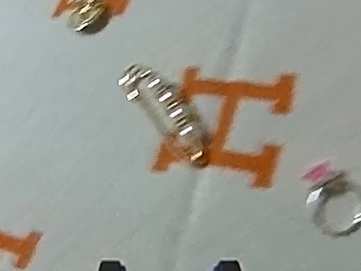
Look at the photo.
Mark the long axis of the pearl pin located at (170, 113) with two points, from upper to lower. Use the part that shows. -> (129, 66) and (211, 160)
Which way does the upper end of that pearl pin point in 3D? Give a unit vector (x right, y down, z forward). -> [-0.52, -0.62, 0.59]
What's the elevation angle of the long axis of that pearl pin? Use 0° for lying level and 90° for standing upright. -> 0 degrees.
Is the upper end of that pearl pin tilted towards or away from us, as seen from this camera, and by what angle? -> Away from us by 39 degrees.
